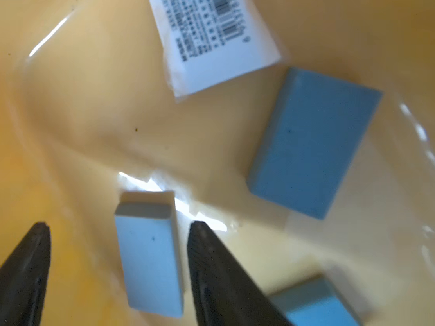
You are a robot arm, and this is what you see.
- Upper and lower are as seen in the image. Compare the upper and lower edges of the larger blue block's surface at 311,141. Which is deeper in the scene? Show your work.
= Normal (right, down, forward): x=-0.02, y=0.40, z=-0.91
Result: lower
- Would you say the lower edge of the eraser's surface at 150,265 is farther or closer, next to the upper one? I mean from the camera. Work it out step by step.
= Normal (right, down, forward): x=0.05, y=0.43, z=-0.90
Result: farther
